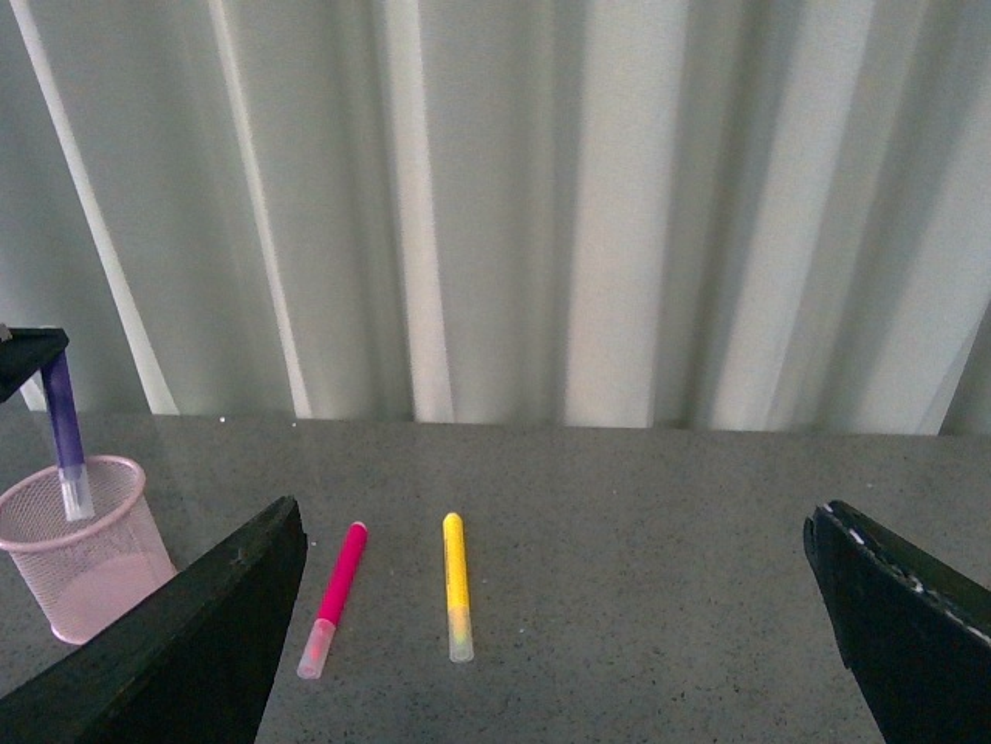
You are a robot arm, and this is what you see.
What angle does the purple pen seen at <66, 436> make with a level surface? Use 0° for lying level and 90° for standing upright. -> 75 degrees.
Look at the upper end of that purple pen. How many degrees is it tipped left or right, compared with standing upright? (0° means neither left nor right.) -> Right by 8 degrees.
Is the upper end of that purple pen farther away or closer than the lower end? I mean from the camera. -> Closer.
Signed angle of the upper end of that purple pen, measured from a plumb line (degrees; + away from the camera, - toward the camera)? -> -13
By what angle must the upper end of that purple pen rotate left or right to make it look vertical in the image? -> Turn it right by 10 degrees.
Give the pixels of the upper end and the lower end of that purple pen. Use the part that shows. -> <52, 353> and <80, 519>
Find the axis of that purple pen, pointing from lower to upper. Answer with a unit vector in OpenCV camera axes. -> x=0.23, y=-0.83, z=-0.51
